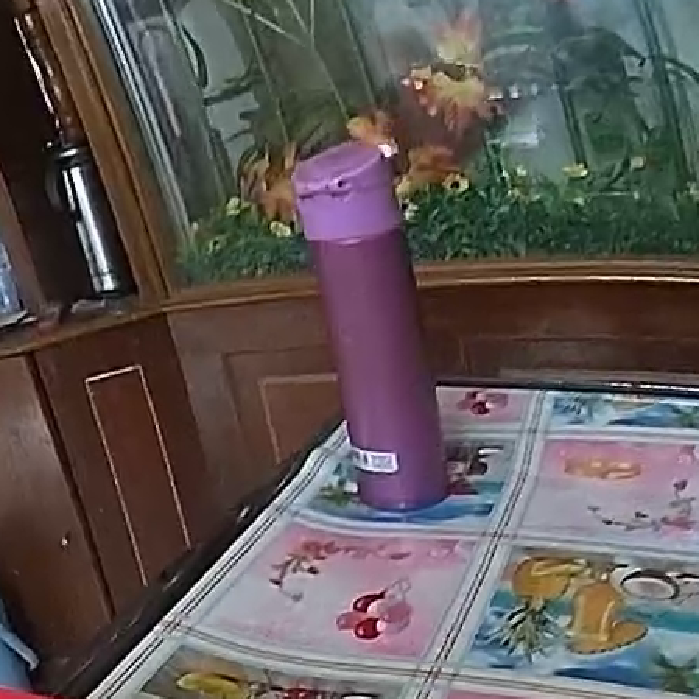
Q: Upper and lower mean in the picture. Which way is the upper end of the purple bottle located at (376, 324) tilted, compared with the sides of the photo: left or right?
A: left
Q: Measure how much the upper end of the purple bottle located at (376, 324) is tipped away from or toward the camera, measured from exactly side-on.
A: 13 degrees toward the camera
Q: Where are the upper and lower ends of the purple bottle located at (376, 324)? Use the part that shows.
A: (335, 142) and (403, 510)
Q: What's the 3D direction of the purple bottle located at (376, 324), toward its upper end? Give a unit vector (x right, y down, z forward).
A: [-0.14, -0.96, -0.24]
